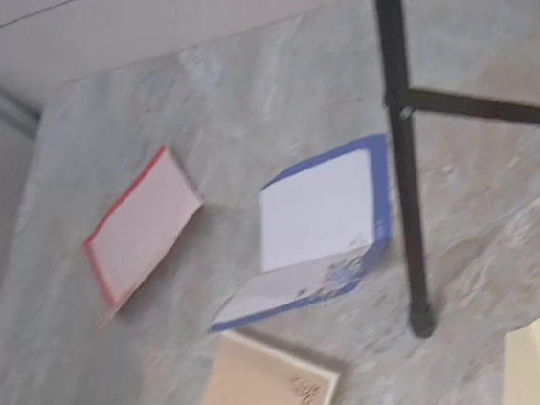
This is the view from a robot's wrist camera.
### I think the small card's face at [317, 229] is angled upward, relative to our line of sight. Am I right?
yes

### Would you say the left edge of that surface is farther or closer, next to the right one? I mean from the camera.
farther

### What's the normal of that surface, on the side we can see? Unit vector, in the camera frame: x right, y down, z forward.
x=-0.64, y=-0.47, z=-0.61

